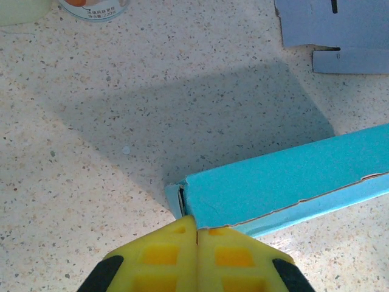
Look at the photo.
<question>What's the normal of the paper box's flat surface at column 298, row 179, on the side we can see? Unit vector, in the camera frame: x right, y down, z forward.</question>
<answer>x=0.05, y=-0.74, z=-0.67</answer>
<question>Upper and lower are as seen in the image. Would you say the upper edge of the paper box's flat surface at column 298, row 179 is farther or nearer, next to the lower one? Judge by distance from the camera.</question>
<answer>Farther</answer>
